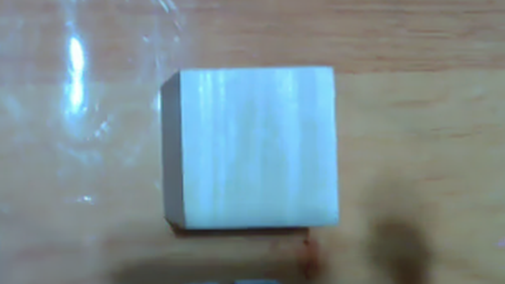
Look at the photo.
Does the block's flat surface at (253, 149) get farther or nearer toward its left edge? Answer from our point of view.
Nearer.
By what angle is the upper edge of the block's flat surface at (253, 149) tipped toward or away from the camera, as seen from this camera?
2° away.
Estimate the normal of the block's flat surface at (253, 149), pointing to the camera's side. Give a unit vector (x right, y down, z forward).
x=0.22, y=-0.04, z=-0.97
